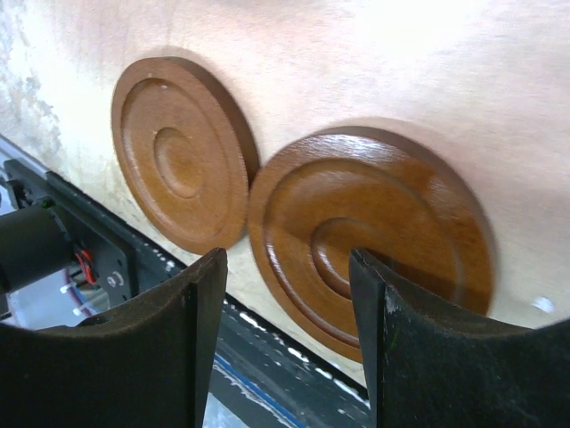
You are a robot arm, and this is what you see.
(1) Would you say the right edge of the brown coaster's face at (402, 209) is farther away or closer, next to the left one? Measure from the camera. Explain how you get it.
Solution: Normal (right, down, forward): [-0.57, 0.39, -0.72]
Result: closer
